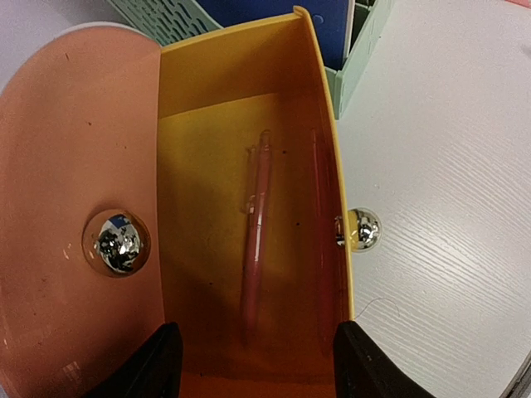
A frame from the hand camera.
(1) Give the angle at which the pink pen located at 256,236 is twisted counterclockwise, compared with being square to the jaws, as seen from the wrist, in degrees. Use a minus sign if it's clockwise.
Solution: -7
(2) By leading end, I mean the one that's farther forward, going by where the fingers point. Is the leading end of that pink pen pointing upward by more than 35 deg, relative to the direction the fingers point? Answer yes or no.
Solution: yes
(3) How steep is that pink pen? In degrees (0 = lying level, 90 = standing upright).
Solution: 1 deg
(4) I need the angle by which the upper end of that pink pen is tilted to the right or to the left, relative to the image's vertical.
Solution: 6 deg right
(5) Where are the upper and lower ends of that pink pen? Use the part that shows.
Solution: 267,130 and 244,342
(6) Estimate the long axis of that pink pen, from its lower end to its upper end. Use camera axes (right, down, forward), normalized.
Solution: [0.10, -0.99, 0.08]
